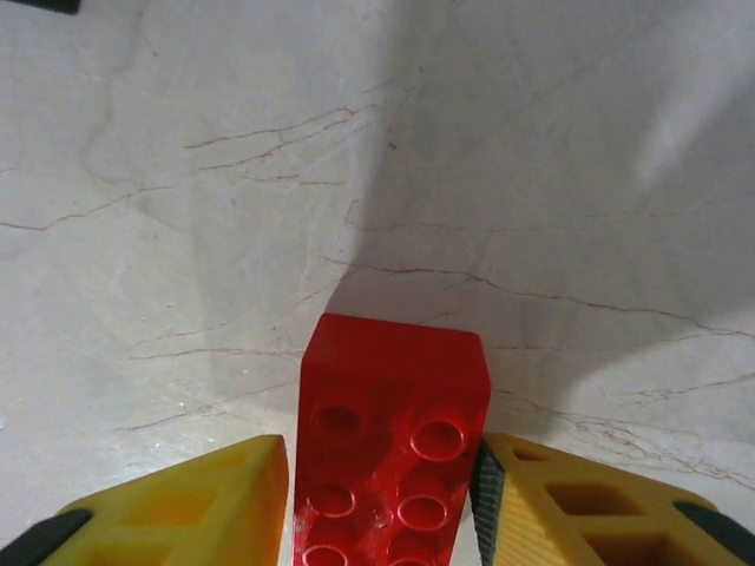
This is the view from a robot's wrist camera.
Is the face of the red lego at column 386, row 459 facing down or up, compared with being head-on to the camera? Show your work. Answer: Normal (right, down, forward): x=-0.03, y=0.33, z=-0.94
Result: down
